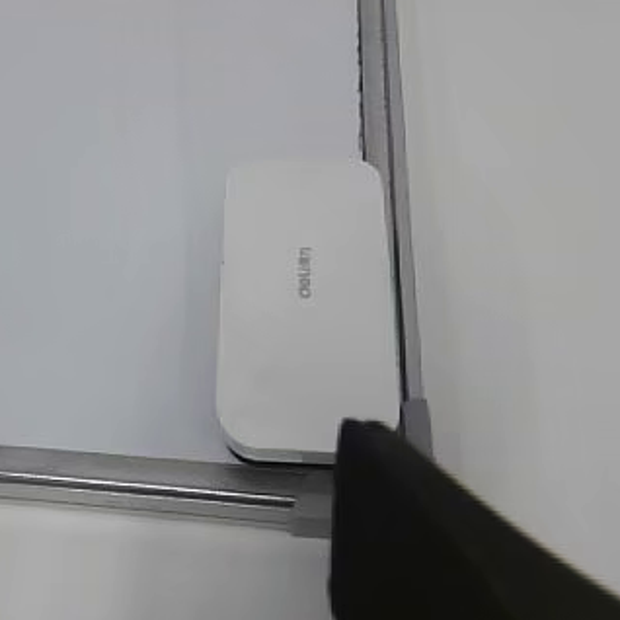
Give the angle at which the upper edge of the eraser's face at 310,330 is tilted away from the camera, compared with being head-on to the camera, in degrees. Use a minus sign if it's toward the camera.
32
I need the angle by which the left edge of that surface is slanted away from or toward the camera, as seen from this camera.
5° toward
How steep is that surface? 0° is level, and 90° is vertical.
1°
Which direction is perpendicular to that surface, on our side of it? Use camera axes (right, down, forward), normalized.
(0.07, -0.55, -0.83)
